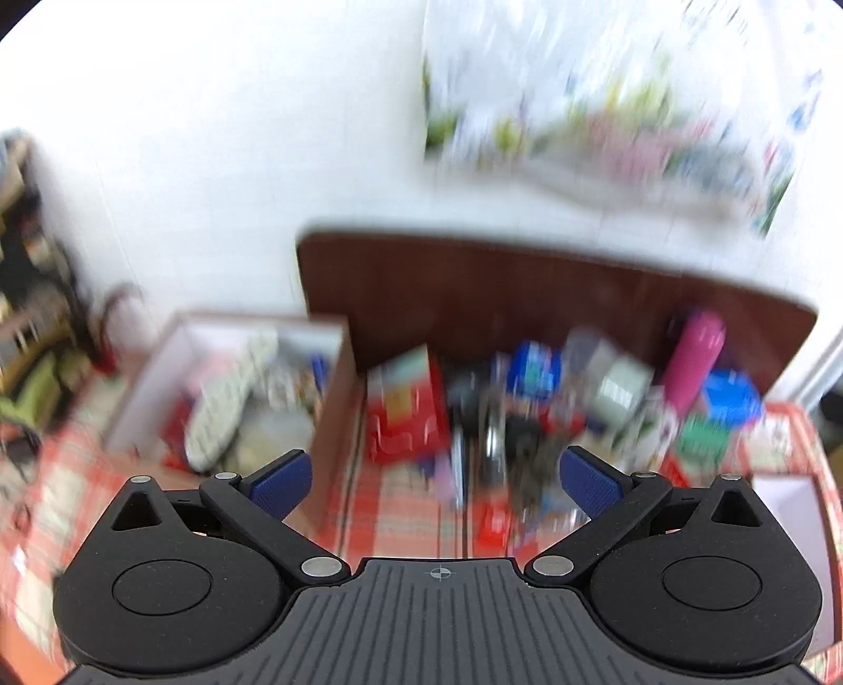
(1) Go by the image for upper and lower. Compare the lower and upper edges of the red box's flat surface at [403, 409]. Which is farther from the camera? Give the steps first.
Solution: Normal (right, down, forward): [-0.50, -0.59, -0.64]
Result: The upper edge.
